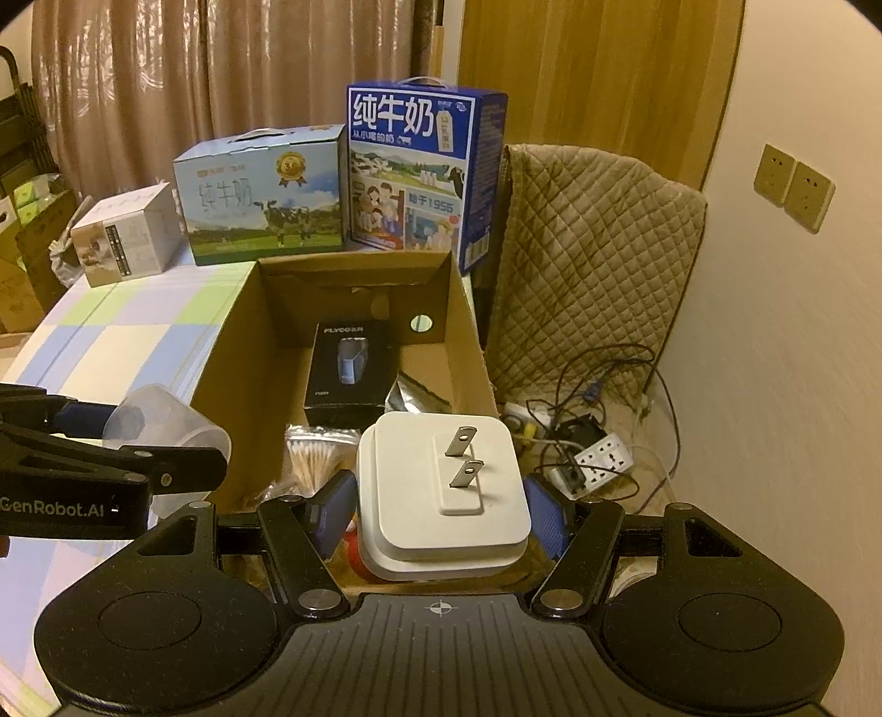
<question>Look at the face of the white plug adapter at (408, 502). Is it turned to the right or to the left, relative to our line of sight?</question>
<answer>Right.</answer>
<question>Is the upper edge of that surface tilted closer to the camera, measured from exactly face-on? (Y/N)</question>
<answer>N</answer>
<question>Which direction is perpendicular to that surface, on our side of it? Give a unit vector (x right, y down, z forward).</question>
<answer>x=0.25, y=-0.68, z=-0.69</answer>
